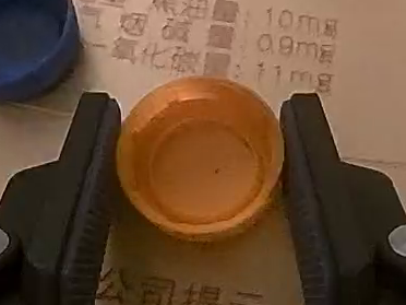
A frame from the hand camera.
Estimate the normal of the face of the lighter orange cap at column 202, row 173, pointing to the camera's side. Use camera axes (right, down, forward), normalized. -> [-0.13, -0.11, -0.98]
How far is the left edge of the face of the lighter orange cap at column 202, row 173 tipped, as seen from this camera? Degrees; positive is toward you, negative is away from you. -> -8
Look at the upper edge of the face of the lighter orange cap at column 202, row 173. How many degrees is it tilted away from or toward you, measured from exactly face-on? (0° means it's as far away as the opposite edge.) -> 5 degrees away
